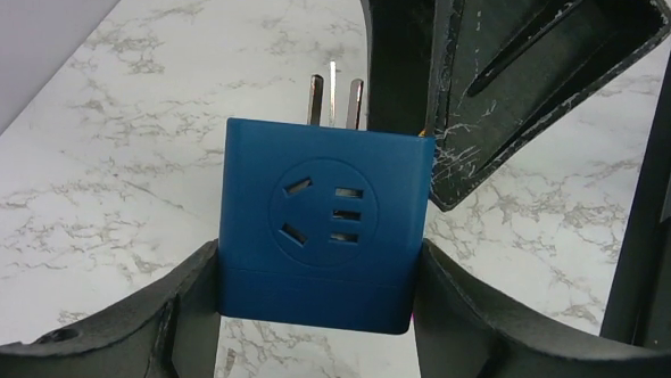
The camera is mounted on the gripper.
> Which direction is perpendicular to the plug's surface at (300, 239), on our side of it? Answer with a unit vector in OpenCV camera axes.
x=-0.01, y=0.10, z=-1.00
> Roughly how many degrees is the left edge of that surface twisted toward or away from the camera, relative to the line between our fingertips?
Away by 2°.
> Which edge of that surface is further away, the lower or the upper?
Lower.
